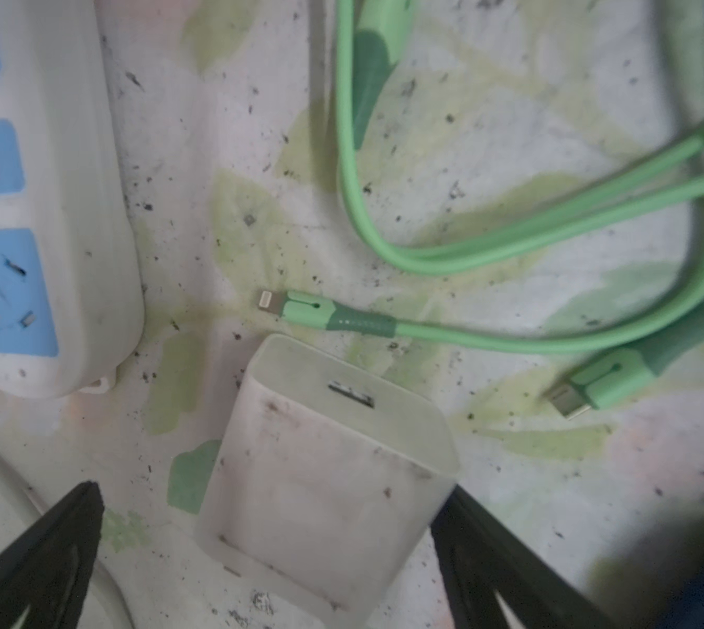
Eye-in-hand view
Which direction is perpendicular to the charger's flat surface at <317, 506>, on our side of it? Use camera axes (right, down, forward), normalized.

[-0.03, 0.28, -0.96]

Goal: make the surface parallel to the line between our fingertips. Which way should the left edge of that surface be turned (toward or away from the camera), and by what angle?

turn it 14 degrees toward the camera

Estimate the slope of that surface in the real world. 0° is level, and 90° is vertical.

1 degree

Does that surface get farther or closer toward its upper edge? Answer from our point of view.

closer

